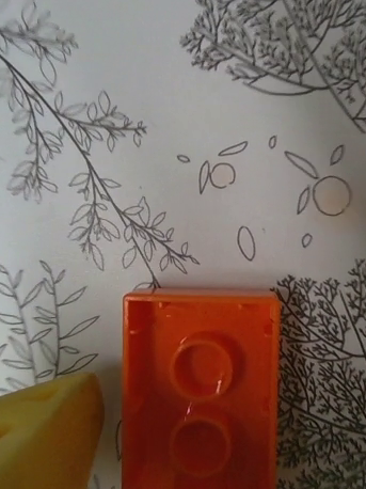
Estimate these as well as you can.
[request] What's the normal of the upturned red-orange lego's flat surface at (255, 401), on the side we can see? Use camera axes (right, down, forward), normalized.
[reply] (-0.21, 0.03, -0.98)
